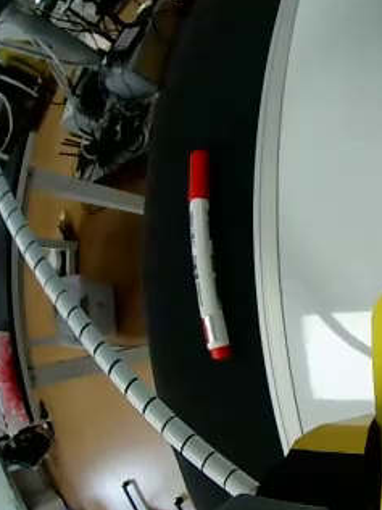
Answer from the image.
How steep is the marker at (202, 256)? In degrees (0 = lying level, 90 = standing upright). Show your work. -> Ends: lower (221, 360); upper (198, 150)
Axis, upper to lower (right, down, forward): [0.12, 0.97, -0.22]
Up: [-0.71, -0.07, -0.70]
Result: 0 degrees
